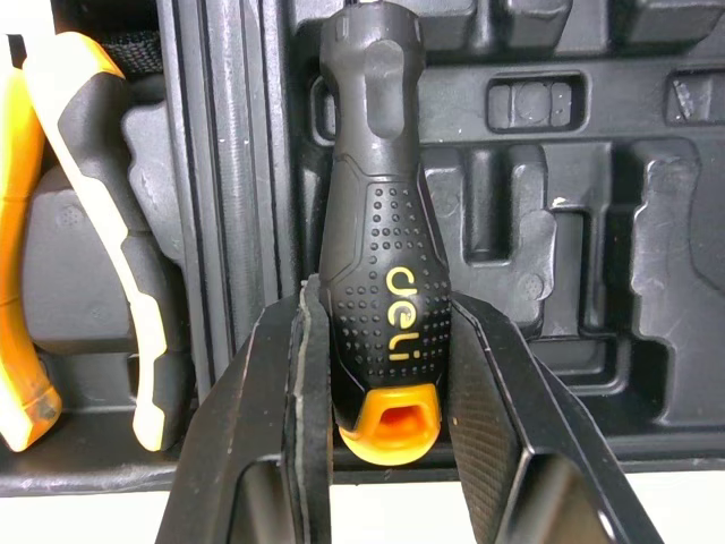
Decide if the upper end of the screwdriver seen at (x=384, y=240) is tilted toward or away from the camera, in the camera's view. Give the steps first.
Ends: upper (x=376, y=1); lower (x=391, y=465)
Axis, lower to upper (right, down, forward): [-0.02, -0.99, 0.16]
Result: Away.

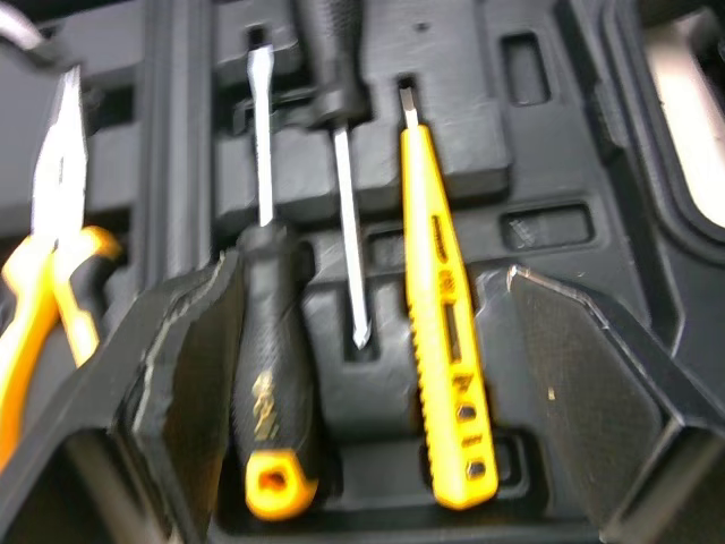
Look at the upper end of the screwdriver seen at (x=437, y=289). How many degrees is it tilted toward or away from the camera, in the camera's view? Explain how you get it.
Ends: upper (x=407, y=81); lower (x=468, y=508)
Axis, lower to upper (right, down, forward): [-0.10, -0.96, 0.24]
Result: Away by 13°.

